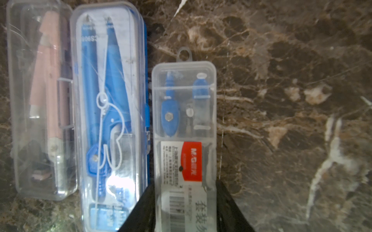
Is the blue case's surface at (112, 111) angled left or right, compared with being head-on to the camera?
Left
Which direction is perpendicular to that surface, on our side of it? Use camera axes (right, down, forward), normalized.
(-0.12, 0.07, -0.99)
